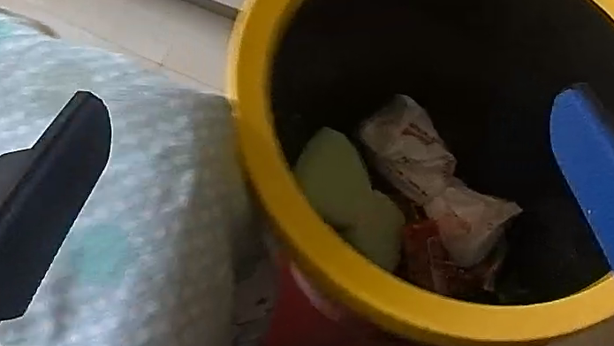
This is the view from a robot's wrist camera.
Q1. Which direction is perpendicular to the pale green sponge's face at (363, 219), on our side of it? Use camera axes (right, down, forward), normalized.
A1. [0.60, -0.18, -0.78]

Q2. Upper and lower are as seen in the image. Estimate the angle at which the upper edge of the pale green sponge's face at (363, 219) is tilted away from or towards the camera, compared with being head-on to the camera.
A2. 10° away.

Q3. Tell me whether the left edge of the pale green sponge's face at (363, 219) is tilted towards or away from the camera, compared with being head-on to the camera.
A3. Towards.

